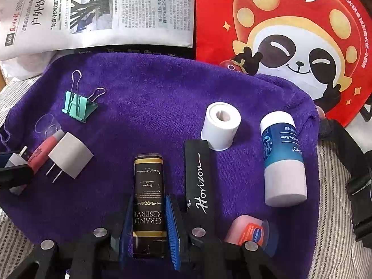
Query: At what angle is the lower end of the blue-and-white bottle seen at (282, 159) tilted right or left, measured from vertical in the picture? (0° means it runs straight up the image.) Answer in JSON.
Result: {"direction": "right", "degrees": 6}
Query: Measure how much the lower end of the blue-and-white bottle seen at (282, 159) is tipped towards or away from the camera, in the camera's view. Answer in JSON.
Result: {"direction": "towards", "degrees": 31}
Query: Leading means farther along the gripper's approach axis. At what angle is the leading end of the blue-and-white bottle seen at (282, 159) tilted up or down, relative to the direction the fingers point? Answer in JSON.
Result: {"direction": "up", "degrees": 47}
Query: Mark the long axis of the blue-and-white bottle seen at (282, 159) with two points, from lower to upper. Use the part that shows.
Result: (284, 207) and (273, 111)
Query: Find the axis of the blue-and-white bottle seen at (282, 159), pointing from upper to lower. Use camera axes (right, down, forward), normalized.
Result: [-0.16, 0.81, -0.57]
